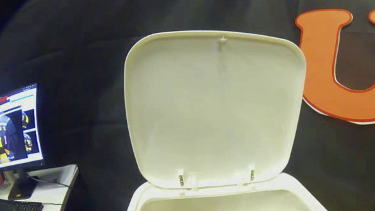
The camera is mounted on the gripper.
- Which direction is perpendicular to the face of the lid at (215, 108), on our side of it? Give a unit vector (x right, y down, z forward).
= (-0.02, 0.23, -0.97)
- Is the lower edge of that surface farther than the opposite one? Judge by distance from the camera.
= yes
